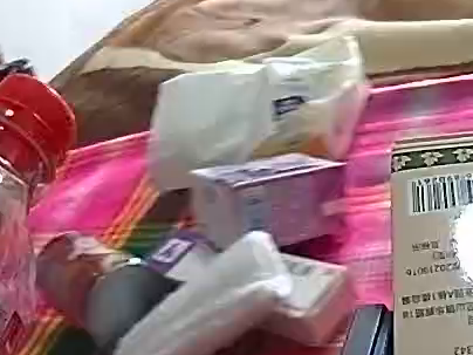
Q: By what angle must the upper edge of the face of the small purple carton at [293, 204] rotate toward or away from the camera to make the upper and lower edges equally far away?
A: turn it away from the camera by 8 degrees
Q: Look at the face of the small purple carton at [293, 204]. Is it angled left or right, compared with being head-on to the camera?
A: right
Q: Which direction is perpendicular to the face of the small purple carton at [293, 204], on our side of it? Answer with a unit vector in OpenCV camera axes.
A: (0.48, 0.10, -0.87)
